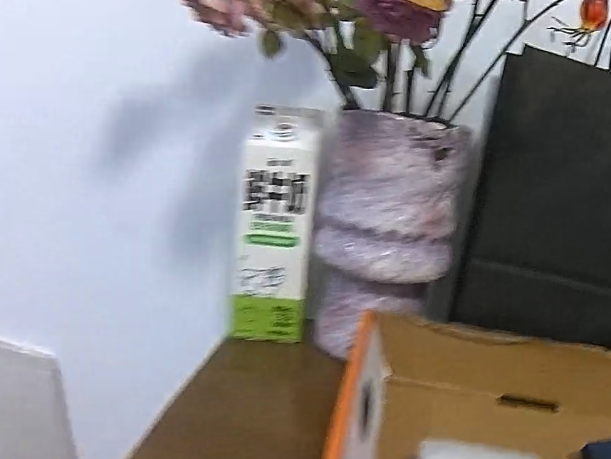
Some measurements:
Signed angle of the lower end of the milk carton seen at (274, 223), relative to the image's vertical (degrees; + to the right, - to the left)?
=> -6
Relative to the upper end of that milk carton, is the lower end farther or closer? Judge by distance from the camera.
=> farther
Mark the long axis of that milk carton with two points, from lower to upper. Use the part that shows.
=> (264, 340) and (289, 107)
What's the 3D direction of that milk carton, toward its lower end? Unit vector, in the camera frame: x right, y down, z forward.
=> (-0.11, 0.97, 0.23)
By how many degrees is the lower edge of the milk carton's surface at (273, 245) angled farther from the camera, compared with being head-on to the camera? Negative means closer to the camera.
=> 16
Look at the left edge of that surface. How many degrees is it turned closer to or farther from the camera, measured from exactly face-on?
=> farther by 7 degrees
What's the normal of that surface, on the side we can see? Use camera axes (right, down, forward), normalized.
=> (-0.06, 0.24, -0.97)
